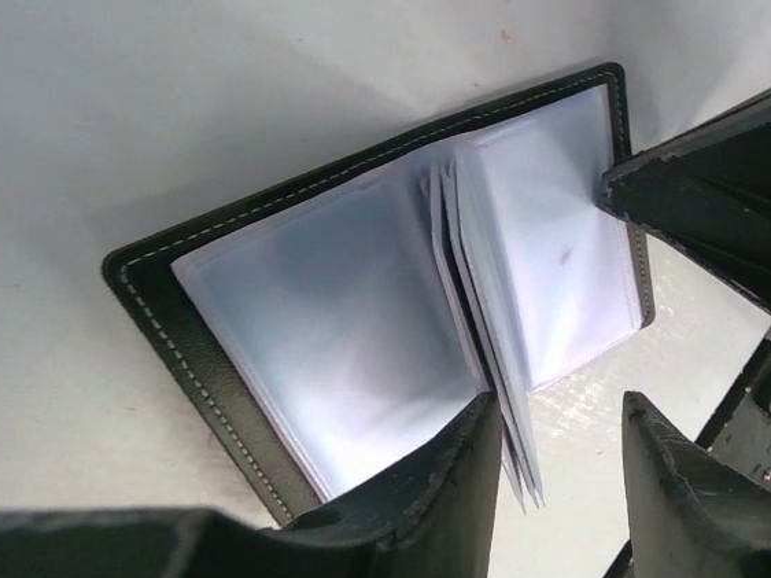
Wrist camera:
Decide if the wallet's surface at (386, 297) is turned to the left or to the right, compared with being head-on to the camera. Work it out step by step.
Normal (right, down, forward): x=0.34, y=0.33, z=-0.88
Result: right
